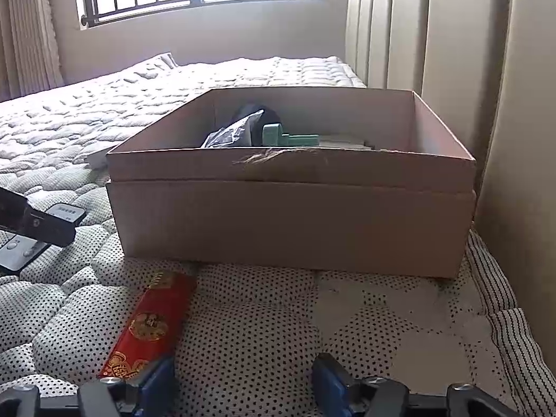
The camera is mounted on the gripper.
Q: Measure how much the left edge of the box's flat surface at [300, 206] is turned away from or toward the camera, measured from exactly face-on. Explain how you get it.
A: Normal (right, down, forward): x=-0.16, y=0.43, z=-0.89
Result: Away from the camera by 7 degrees.
